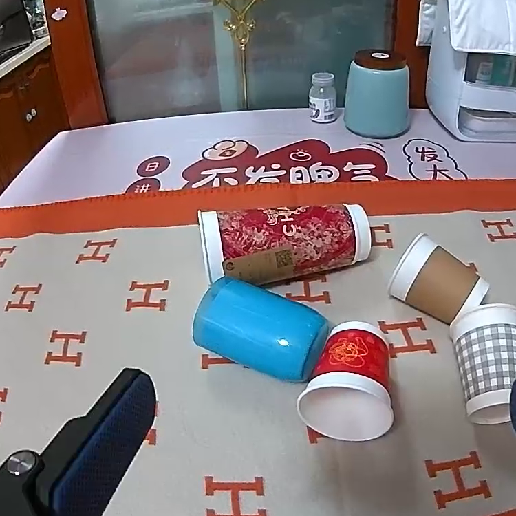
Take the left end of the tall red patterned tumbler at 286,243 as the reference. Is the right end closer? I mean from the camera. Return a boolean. False
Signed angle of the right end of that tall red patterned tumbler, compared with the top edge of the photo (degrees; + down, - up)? -3
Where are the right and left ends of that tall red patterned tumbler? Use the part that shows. 372,238 and 200,248
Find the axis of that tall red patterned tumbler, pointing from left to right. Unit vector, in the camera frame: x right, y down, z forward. [0.98, -0.07, 0.20]
